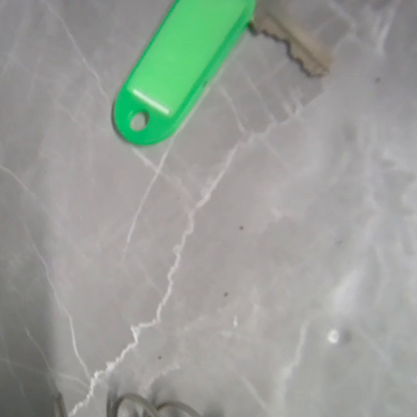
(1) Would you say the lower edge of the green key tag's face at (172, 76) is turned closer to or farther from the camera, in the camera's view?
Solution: closer
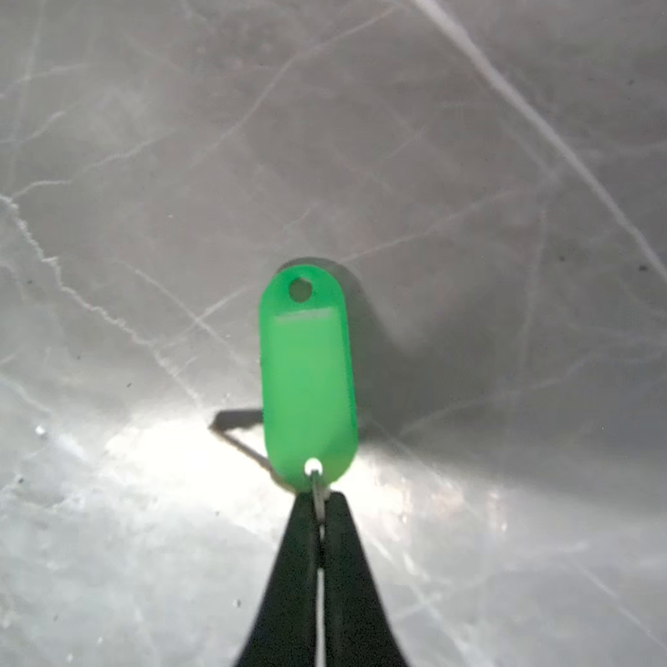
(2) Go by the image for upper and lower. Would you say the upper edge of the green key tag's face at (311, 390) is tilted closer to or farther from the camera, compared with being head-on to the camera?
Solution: closer
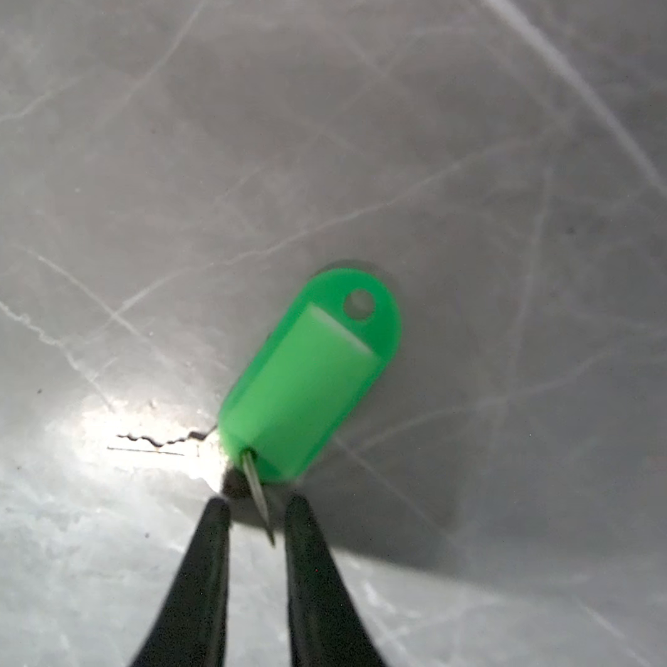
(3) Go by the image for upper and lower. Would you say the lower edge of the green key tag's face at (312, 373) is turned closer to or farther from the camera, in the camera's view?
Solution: farther
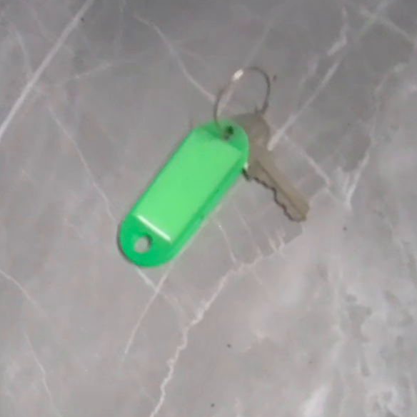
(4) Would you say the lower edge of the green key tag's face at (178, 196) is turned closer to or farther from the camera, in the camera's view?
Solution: closer
